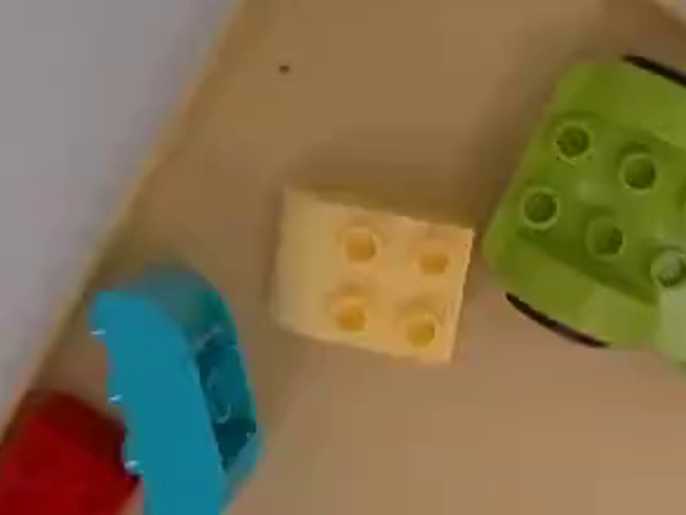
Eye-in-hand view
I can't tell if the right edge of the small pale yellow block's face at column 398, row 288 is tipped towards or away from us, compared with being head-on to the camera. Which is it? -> towards
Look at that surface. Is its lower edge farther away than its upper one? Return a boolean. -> true
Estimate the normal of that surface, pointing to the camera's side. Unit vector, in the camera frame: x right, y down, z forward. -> x=-0.23, y=0.14, z=-0.96
